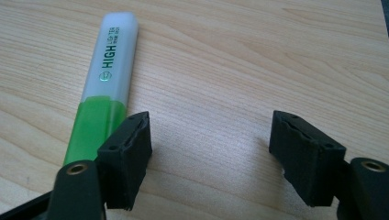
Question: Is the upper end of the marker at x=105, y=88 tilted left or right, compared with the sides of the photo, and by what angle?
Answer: 14 deg right

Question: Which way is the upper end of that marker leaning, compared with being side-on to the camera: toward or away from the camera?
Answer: Away

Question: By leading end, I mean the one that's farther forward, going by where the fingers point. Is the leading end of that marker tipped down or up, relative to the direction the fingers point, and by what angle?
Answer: 40 deg up

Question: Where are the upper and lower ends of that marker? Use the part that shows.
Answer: x=125, y=10 and x=86, y=166

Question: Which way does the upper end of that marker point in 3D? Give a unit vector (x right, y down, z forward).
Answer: [-0.04, -0.85, 0.52]

